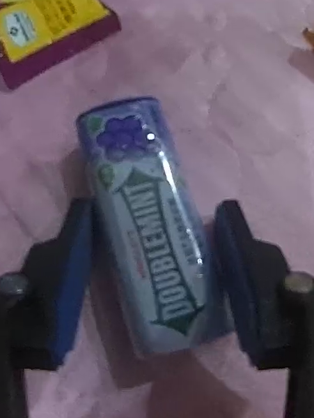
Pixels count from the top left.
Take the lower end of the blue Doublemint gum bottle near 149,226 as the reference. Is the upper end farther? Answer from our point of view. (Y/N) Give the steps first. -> Ends: upper 113,101; lower 188,349
Axis, lower to upper (right, down, forward): [-0.29, -0.93, 0.22]
Result: Y
